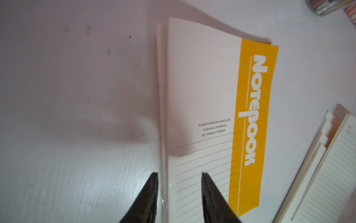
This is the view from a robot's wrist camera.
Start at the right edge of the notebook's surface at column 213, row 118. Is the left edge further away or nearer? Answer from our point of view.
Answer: Nearer.
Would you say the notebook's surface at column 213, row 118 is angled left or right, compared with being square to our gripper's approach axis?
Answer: Right.
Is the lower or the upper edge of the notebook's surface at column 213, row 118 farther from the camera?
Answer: The lower edge.
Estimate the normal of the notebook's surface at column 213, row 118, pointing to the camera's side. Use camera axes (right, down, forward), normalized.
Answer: x=0.35, y=0.16, z=-0.92
